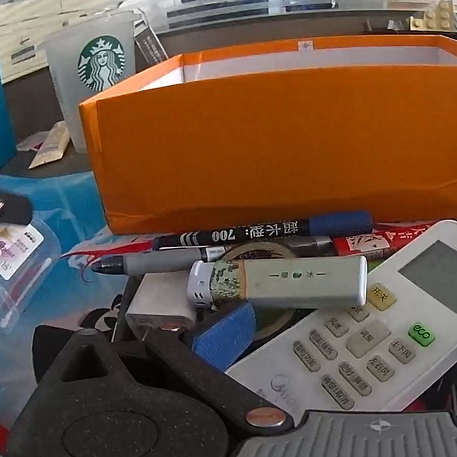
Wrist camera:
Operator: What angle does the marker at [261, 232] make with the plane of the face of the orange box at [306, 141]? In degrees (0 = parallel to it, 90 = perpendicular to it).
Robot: 5 degrees
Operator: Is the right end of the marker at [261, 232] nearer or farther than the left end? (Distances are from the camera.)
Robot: nearer
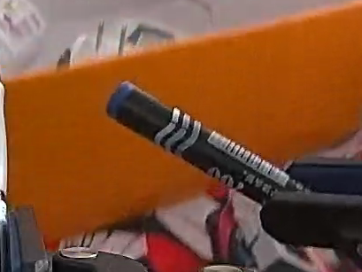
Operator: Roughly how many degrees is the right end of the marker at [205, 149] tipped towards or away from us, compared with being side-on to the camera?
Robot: towards by 2 degrees
